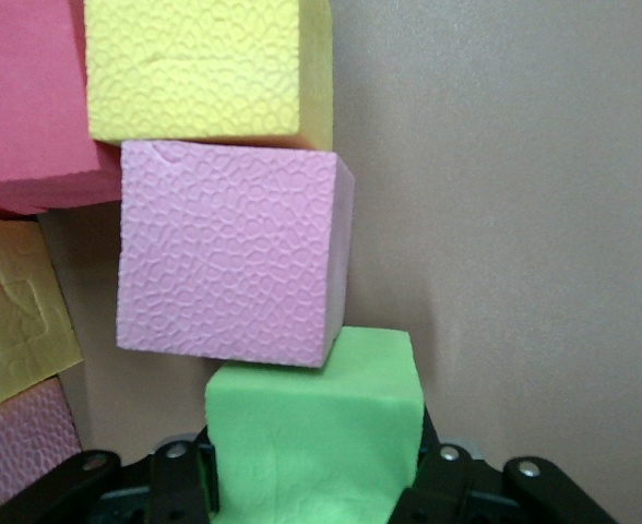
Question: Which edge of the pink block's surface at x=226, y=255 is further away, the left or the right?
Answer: the left edge

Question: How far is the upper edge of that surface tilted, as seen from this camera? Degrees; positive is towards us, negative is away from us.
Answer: 5

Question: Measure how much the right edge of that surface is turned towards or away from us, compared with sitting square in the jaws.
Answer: 4° towards us

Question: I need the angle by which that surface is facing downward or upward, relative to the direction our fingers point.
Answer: 1° downward

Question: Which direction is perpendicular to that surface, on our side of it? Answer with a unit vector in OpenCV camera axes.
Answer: [-0.15, 0.10, -0.98]

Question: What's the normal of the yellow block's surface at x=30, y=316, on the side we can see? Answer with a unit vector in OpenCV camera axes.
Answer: [0.97, -0.24, 0.03]

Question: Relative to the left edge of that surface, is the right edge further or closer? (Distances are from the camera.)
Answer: further

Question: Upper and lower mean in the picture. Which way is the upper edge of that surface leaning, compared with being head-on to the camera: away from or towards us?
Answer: away from us

